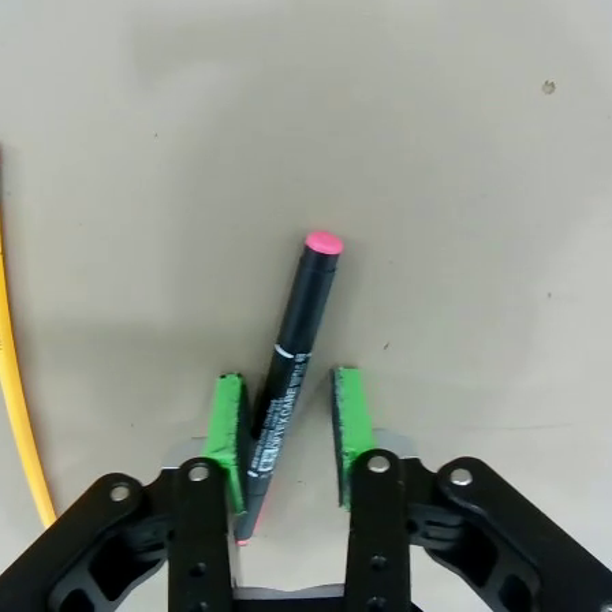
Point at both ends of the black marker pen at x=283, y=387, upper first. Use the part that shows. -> x=323, y=232 and x=242, y=542
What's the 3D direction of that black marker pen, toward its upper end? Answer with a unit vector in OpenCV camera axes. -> x=0.22, y=-0.83, z=-0.51
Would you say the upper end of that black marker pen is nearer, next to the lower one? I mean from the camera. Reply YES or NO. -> YES
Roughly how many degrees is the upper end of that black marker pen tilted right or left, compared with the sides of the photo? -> Right by 15°
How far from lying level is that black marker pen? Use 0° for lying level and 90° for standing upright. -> 1°
